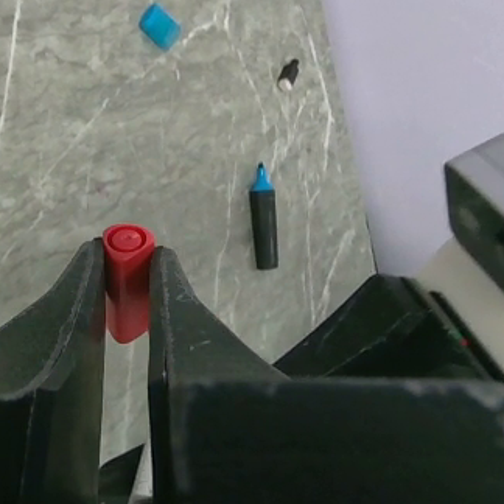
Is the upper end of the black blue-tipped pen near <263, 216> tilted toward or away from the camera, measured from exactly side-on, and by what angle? 0°
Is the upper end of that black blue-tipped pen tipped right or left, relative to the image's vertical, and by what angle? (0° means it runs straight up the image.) 4° left
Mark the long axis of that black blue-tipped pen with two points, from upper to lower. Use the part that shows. <260, 162> and <267, 269>
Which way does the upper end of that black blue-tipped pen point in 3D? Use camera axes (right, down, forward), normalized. x=-0.06, y=-1.00, z=-0.05
